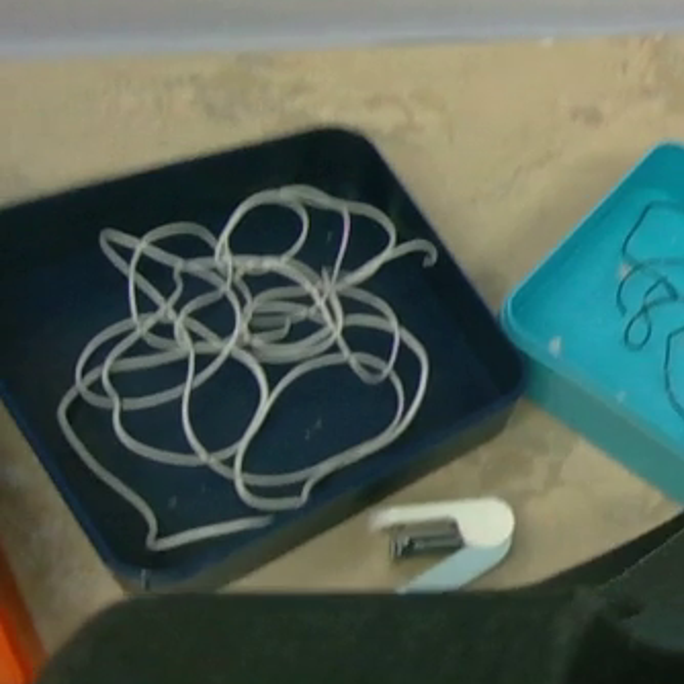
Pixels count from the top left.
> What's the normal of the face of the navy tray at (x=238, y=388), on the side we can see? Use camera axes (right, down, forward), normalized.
x=0.04, y=-0.41, z=-0.91
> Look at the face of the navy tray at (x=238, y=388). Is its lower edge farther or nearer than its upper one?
nearer
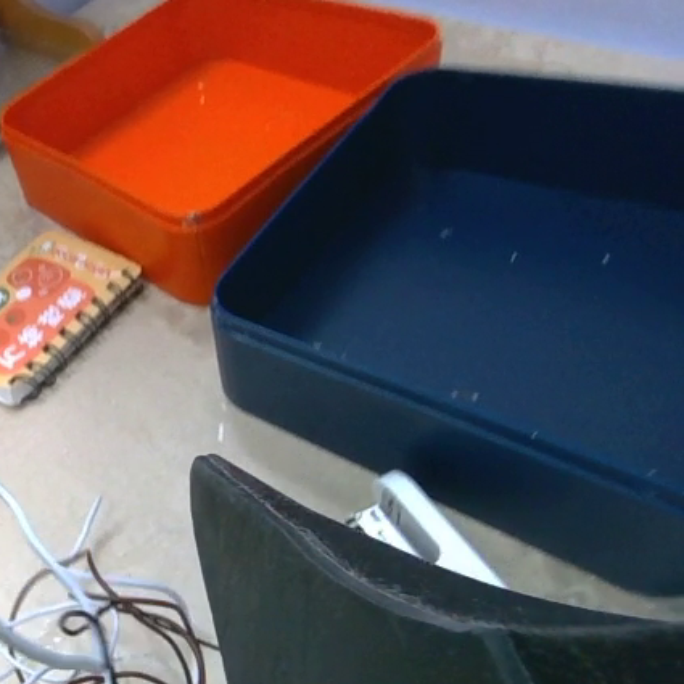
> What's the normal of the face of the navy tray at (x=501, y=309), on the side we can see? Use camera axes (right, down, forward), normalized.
x=0.02, y=-0.65, z=-0.76
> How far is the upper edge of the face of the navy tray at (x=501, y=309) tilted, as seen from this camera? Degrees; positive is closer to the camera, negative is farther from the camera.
-43
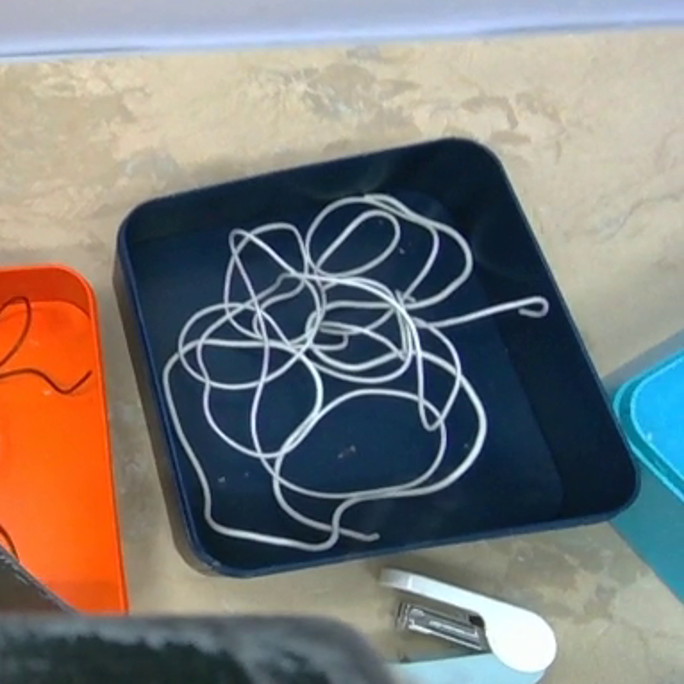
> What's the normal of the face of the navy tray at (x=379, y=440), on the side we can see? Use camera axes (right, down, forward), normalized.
x=0.28, y=-0.28, z=-0.92
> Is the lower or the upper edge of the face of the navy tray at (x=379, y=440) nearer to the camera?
lower
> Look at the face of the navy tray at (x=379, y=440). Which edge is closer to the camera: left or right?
left
